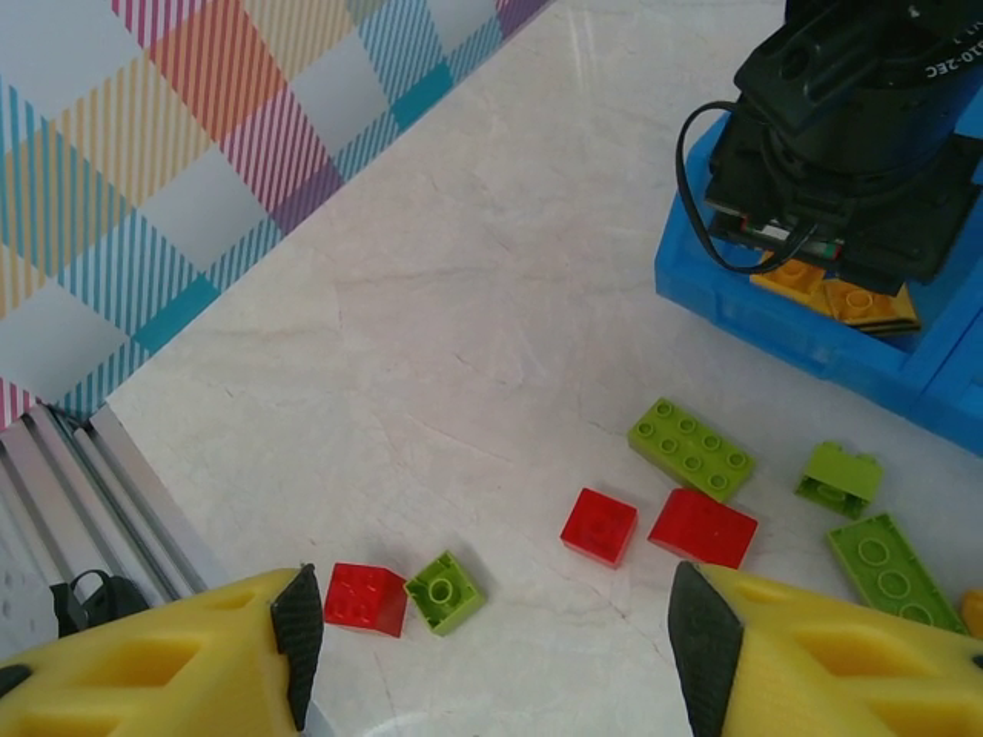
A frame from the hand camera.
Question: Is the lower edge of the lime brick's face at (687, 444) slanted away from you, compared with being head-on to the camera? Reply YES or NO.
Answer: NO

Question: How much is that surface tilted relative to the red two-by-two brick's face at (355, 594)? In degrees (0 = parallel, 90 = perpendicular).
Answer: 6°

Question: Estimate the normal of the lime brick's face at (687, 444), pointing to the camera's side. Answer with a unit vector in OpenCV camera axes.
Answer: (-0.28, -0.47, -0.84)

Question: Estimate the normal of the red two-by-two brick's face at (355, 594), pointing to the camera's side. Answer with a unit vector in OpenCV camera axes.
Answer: (-0.18, -0.49, -0.85)

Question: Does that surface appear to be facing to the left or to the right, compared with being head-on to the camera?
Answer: left

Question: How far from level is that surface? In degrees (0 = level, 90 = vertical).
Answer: 4°

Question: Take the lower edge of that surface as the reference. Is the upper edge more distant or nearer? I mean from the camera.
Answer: more distant

